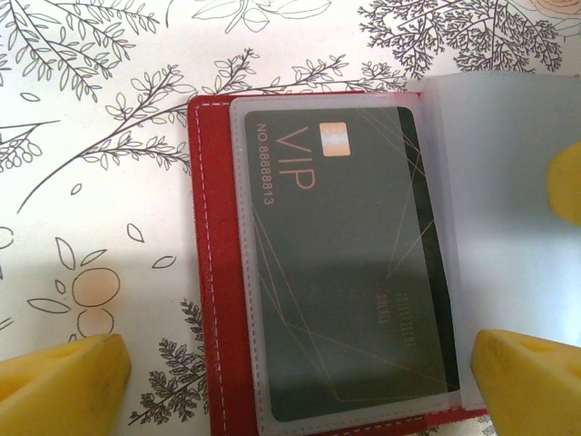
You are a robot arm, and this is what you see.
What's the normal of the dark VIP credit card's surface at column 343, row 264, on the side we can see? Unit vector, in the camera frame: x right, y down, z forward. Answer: (0.13, -0.23, -0.96)
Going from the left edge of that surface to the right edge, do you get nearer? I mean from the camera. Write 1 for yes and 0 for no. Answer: 0
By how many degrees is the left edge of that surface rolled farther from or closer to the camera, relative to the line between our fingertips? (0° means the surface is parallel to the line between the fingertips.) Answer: Closer by 9 degrees
